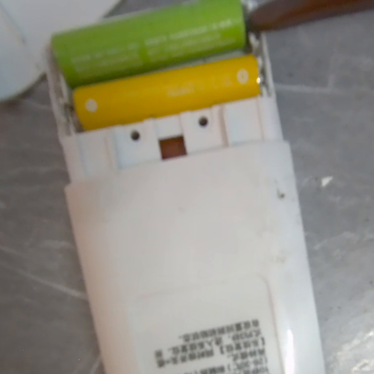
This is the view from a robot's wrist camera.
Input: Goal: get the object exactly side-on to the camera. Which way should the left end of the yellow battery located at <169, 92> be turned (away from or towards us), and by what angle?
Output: Turn it towards us by 4 degrees.
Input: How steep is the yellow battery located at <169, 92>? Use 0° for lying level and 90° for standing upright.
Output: 2 degrees.
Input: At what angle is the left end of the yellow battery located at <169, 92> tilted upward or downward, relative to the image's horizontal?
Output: Downward by 12 degrees.
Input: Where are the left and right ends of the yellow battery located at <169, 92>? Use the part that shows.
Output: <76, 112> and <258, 73>
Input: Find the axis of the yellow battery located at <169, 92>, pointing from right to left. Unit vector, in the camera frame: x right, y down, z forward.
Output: (-0.97, 0.21, 0.08)
